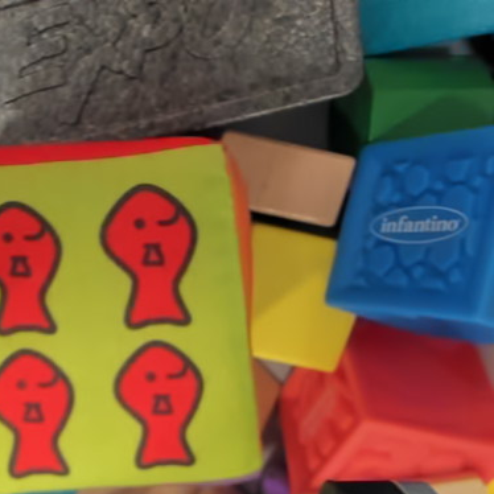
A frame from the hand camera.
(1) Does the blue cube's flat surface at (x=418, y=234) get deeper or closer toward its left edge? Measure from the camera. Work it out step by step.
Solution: Normal (right, down, forward): x=-0.75, y=-0.23, z=-0.62
Result: Deeper
